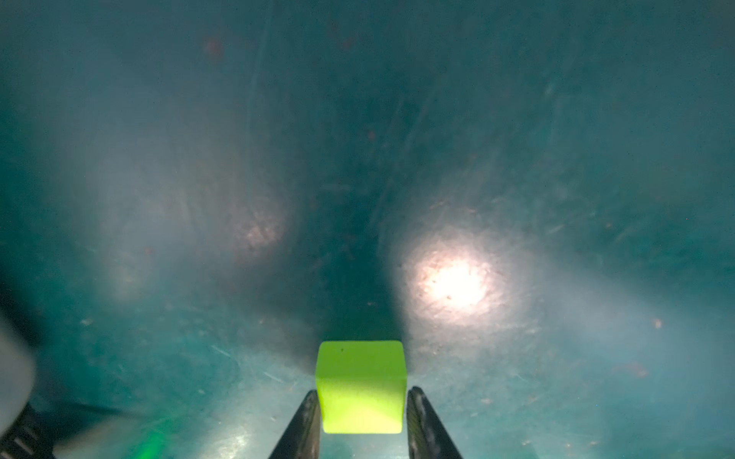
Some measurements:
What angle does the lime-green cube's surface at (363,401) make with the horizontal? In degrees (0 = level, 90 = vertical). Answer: 5 degrees
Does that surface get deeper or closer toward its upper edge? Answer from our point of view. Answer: Closer
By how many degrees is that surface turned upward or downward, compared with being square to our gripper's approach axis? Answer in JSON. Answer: {"direction": "up", "degrees": 2}
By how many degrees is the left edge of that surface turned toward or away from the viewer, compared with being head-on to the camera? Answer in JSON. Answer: {"direction": "away", "degrees": 1}
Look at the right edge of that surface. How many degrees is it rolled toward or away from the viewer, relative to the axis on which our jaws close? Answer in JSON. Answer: {"direction": "toward", "degrees": 1}
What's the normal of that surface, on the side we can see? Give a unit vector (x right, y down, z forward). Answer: [0.01, 0.35, -0.94]
